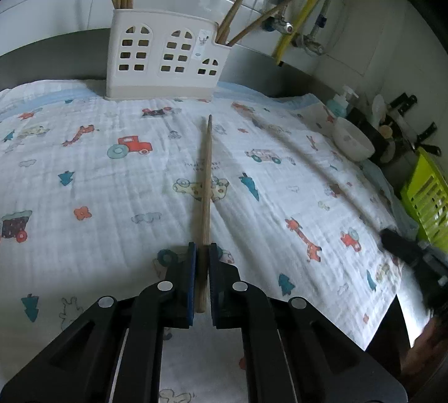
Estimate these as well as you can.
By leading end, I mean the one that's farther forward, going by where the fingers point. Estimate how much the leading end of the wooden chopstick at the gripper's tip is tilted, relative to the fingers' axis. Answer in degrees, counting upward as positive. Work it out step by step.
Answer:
Ends: upper (210, 114); lower (200, 312)
Axis, lower to upper (right, down, forward): (-0.02, -0.78, 0.63)
Fingers: (-0.12, -0.27, 0.96)
Result: 36
